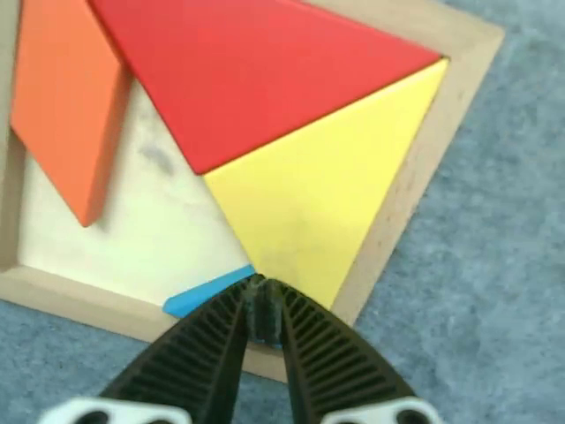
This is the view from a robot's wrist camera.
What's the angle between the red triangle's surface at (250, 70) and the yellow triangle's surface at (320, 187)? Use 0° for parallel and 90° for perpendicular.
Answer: 2 degrees
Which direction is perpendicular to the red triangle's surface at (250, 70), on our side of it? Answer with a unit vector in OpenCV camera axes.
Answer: (-0.05, 0.43, -0.90)
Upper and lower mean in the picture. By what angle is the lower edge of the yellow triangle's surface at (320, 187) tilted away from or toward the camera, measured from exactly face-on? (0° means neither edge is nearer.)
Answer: 22 degrees away
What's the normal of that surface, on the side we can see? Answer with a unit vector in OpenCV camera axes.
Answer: (-0.08, 0.43, -0.90)
